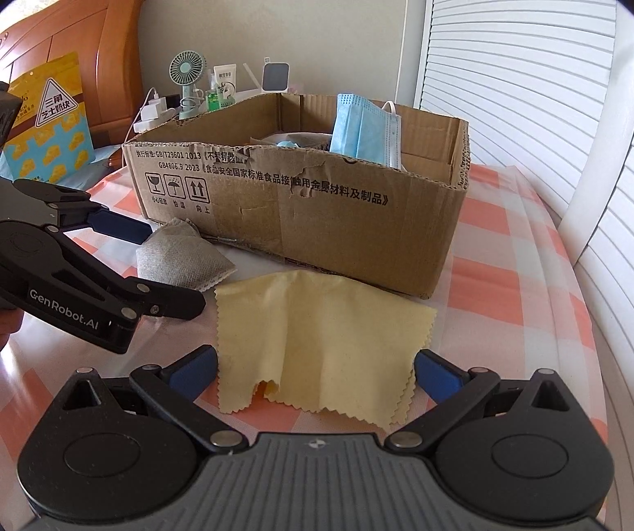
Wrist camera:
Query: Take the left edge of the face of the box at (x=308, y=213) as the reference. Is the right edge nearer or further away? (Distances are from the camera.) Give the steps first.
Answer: Normal (right, down, forward): [-0.40, 0.59, -0.70]
Result: Nearer.
